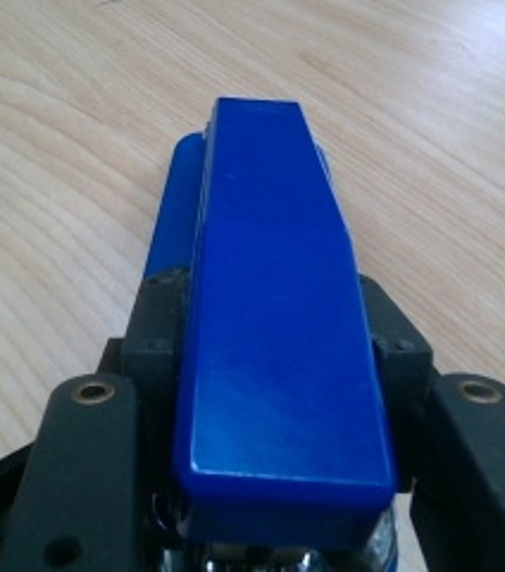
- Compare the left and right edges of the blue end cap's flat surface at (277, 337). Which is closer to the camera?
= left
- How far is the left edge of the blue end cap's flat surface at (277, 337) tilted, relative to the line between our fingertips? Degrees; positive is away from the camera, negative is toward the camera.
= -1
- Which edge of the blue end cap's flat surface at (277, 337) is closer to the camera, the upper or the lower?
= lower
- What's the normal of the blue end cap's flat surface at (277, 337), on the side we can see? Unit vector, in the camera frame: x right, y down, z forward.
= (0.08, -0.70, -0.71)
